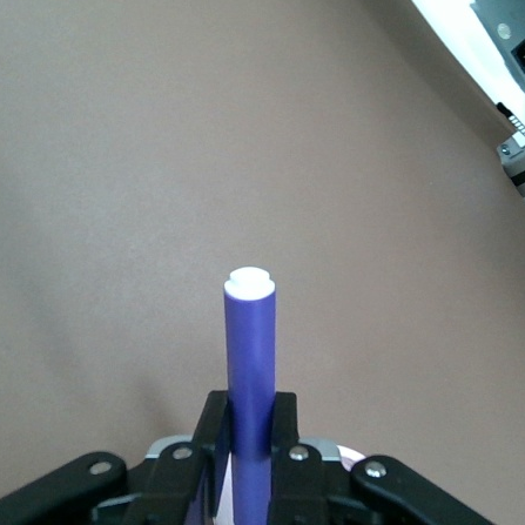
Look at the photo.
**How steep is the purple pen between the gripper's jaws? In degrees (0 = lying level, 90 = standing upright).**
31°

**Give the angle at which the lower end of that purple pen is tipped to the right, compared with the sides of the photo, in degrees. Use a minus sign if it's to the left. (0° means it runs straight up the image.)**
1

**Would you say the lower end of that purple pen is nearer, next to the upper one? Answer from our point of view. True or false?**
false

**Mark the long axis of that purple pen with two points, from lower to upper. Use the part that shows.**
column 253, row 524 and column 248, row 267

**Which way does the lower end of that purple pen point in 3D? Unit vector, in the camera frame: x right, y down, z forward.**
x=0.01, y=0.95, z=0.32

